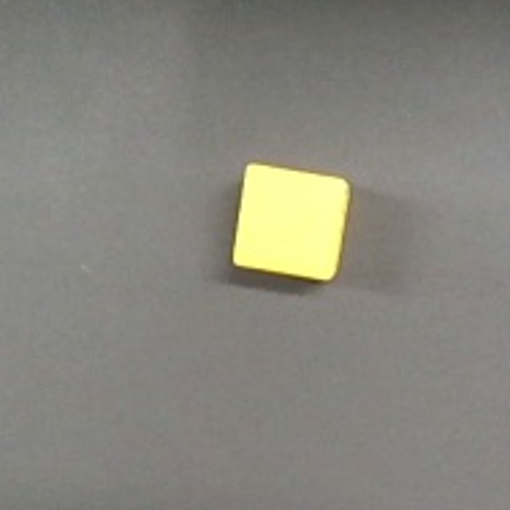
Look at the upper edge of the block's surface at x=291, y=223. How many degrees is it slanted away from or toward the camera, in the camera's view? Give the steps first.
Normal (right, down, forward): (-0.08, -0.01, -1.00)
Result: 2° away
